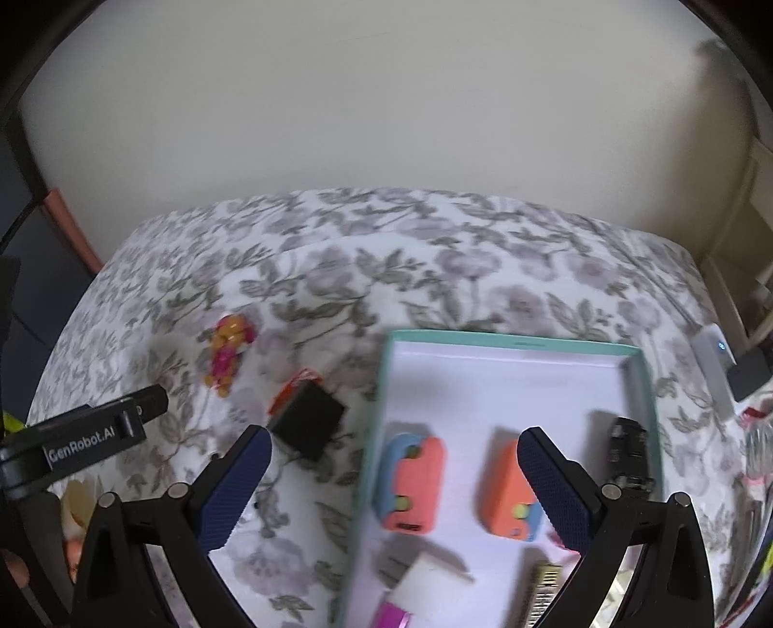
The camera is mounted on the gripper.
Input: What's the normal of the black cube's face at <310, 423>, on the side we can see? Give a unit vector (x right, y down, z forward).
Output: x=0.61, y=-0.25, z=-0.75
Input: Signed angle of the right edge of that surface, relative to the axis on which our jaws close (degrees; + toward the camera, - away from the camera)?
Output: -38
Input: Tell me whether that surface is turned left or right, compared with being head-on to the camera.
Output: right
